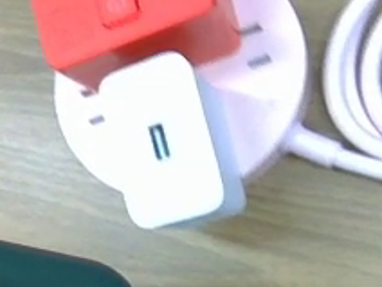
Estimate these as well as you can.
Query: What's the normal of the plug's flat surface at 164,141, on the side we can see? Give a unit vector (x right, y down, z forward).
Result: x=-0.19, y=-0.10, z=-0.98
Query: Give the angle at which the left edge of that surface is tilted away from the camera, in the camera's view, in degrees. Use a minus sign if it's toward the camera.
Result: 13
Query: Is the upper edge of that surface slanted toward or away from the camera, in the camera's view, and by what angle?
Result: 6 deg away
